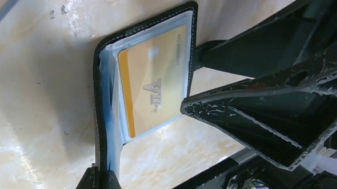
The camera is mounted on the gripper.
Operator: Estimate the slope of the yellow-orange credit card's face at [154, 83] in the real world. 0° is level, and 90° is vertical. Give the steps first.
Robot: Normal (right, down, forward): x=0.62, y=0.50, z=-0.61
Up: x=0.62, y=0.50, z=-0.60
Result: 1 degree.
